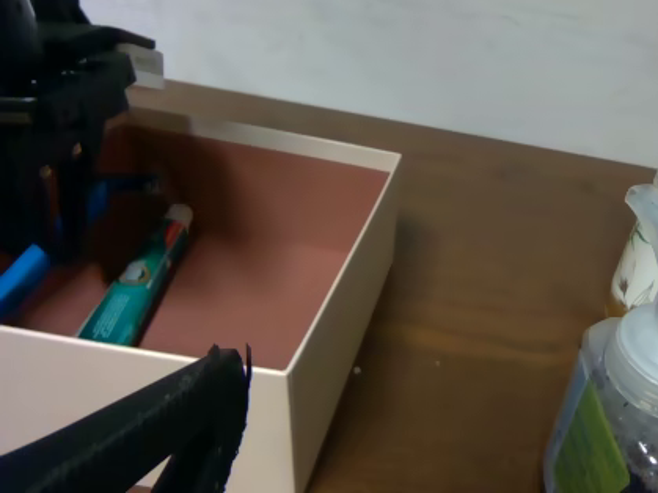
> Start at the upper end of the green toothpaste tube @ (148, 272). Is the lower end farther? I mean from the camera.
no
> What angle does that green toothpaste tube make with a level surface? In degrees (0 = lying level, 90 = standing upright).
5°
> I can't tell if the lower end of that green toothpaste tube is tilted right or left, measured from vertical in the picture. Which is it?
left
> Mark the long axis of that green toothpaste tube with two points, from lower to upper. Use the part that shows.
(104, 344) and (188, 206)
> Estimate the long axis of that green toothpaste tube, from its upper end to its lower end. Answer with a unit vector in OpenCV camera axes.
x=-0.13, y=0.66, z=-0.74
